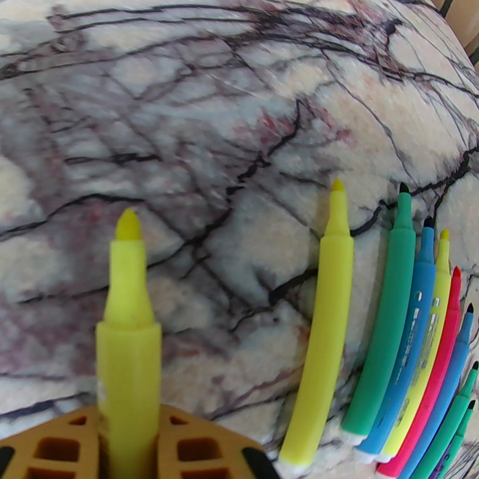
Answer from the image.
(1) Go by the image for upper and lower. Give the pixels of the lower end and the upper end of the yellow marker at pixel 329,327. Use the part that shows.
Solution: 294,468 and 335,179
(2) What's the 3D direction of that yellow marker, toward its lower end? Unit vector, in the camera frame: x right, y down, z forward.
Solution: [-0.08, 0.98, -0.20]
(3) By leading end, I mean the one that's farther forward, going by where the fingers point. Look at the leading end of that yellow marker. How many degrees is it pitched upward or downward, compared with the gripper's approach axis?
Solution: Up by 51 degrees
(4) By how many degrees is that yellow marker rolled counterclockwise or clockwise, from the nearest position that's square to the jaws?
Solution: CW by 11 degrees
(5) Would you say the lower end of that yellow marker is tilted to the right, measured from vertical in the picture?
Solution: No
